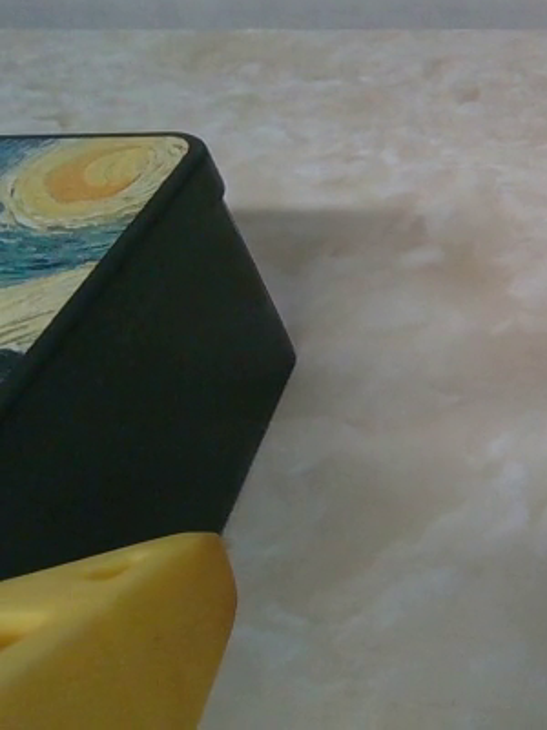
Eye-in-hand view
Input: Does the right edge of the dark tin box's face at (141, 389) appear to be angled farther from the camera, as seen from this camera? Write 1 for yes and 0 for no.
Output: 1
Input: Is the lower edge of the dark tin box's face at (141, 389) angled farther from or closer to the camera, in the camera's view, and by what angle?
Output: farther from the camera by 5 degrees
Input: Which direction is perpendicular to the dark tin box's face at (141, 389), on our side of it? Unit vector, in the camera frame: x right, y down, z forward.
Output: (0.90, 0.03, -0.43)
